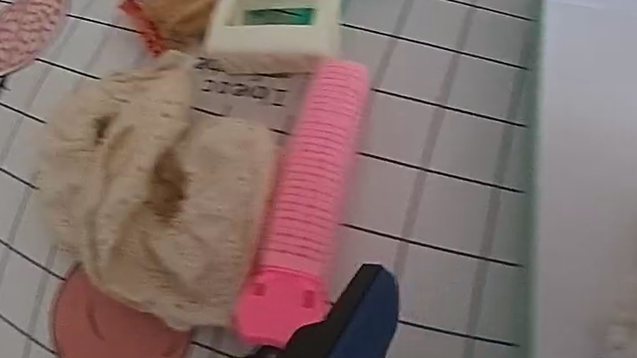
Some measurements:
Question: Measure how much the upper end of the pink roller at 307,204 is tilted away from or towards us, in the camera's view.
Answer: away from us by 23 degrees

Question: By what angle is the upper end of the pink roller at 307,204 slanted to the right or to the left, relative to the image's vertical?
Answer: to the right by 13 degrees

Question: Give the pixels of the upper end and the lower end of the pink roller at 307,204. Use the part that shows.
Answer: 347,59 and 280,351

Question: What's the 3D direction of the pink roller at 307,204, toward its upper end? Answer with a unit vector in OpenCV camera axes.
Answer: (0.23, -0.88, 0.41)

